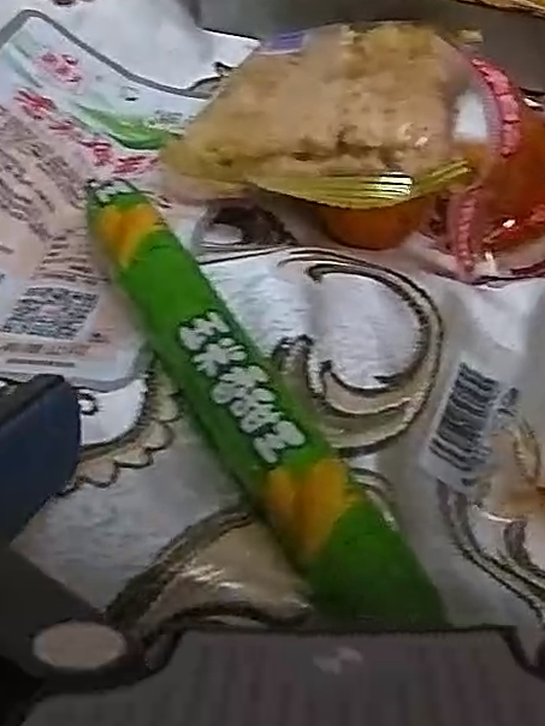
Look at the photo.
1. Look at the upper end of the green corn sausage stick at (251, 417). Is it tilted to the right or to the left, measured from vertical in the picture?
left
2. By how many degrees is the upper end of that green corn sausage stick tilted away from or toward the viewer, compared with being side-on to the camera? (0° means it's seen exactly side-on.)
away by 32 deg
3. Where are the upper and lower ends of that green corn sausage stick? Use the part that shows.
(100, 180) and (413, 644)
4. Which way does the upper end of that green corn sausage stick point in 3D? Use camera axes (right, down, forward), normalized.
(-0.49, -0.70, 0.52)
